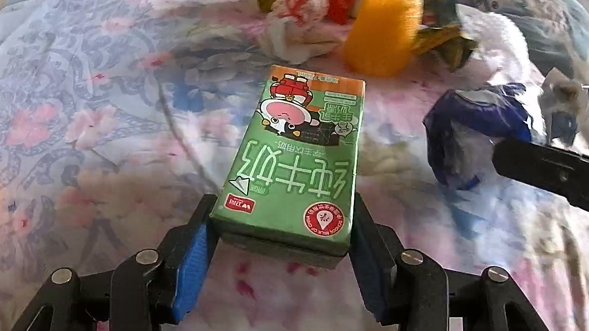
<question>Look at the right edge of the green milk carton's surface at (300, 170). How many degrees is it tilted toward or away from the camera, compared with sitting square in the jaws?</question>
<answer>1 degree away from the camera.</answer>
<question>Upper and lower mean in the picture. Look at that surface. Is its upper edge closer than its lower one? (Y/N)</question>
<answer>N</answer>
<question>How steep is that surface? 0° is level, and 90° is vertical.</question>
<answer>3 degrees.</answer>
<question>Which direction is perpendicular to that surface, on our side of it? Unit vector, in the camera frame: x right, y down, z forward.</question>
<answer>x=0.07, y=-0.55, z=-0.83</answer>
